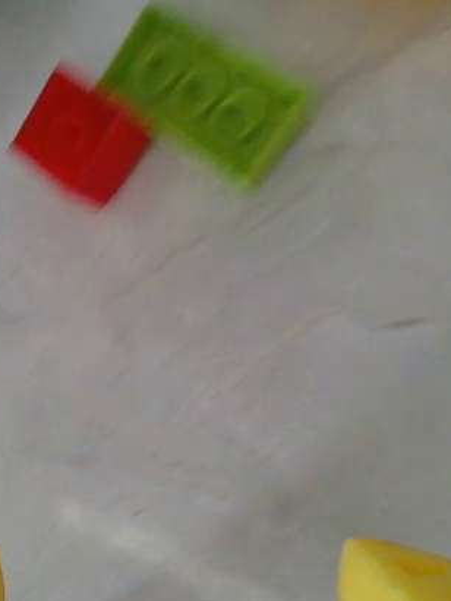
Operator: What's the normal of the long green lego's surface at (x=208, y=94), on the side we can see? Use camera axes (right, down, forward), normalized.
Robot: (-0.30, -0.13, -0.95)
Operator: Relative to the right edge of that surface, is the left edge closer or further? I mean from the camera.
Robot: further
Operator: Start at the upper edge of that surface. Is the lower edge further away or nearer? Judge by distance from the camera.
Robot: nearer
